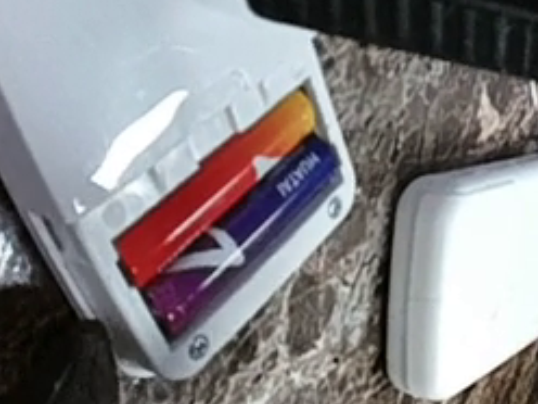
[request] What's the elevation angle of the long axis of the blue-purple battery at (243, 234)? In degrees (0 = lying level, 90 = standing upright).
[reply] 0°
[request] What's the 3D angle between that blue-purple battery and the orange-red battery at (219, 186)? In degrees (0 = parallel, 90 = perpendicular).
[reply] 2°
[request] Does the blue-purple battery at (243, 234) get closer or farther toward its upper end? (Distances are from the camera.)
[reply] farther
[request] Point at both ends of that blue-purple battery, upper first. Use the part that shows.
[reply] (330, 145) and (154, 322)
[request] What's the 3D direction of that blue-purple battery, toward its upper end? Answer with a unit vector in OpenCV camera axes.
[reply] x=0.60, y=-0.61, z=0.52
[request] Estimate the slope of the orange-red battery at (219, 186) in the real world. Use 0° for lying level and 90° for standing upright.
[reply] 1°
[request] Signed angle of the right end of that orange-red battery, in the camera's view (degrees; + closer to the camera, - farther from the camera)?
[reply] -32
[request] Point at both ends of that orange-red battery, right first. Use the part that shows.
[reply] (313, 101) and (123, 269)
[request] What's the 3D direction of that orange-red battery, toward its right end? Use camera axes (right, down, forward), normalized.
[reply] x=0.60, y=-0.59, z=0.54
